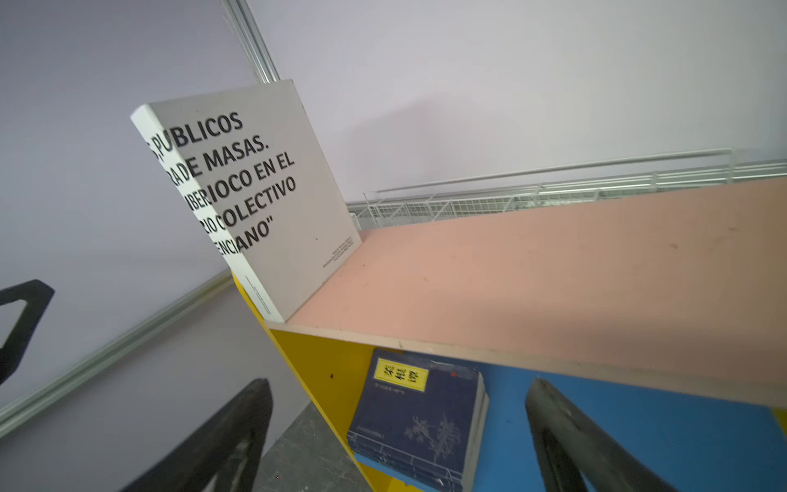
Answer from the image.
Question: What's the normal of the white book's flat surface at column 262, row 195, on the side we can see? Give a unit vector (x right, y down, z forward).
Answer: [0.81, -0.03, -0.59]

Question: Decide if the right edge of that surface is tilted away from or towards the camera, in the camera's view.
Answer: Away from the camera.

